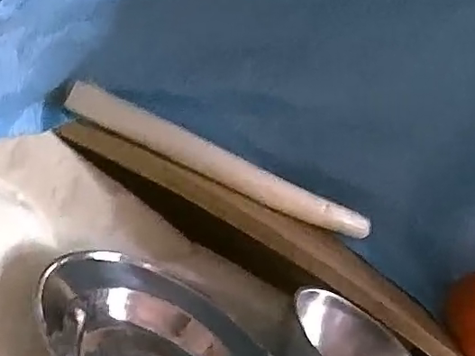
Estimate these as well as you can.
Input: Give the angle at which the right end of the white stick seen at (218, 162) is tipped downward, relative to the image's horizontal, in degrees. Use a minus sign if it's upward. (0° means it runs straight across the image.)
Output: 25
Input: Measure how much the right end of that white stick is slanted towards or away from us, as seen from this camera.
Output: 23° away.
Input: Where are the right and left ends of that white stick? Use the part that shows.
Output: (364, 240) and (66, 98)
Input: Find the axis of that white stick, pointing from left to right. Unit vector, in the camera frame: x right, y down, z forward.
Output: x=0.82, y=0.40, z=0.40
